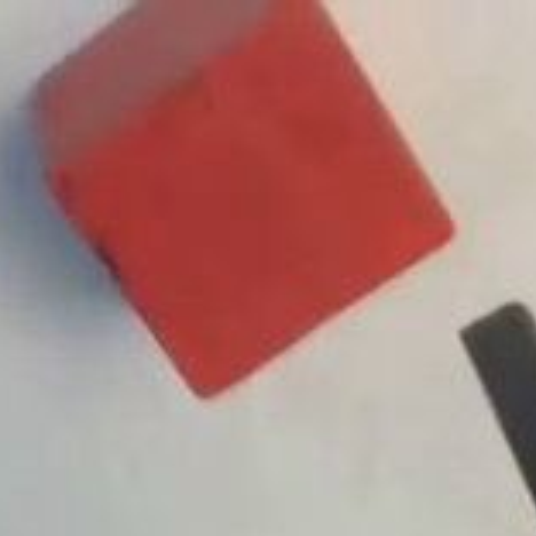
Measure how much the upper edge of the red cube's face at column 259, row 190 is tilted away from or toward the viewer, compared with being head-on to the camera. 18° toward the viewer
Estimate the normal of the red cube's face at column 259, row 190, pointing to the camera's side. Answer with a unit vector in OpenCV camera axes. x=0.10, y=0.34, z=-0.93
